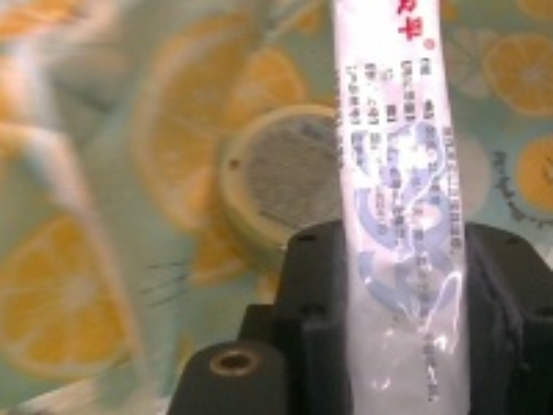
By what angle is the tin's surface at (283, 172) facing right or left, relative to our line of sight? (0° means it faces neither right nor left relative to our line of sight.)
4° right
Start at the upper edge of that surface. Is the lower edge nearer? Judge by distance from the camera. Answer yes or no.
yes
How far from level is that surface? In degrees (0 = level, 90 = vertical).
1°
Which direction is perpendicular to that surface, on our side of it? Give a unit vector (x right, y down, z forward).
[0.04, -0.51, -0.86]
